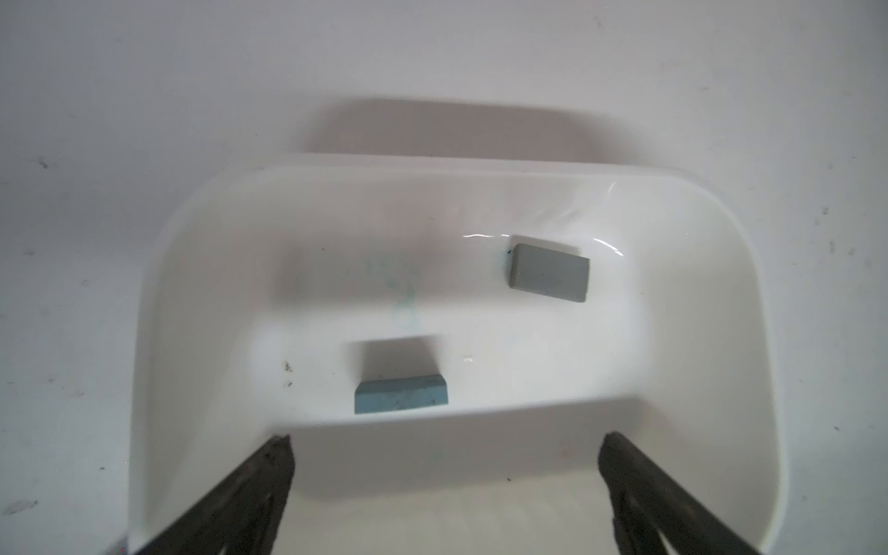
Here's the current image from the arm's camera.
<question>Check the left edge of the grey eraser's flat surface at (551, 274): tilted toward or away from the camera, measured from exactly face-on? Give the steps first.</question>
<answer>Normal (right, down, forward): [0.18, -0.09, -0.98]
Result: toward</answer>
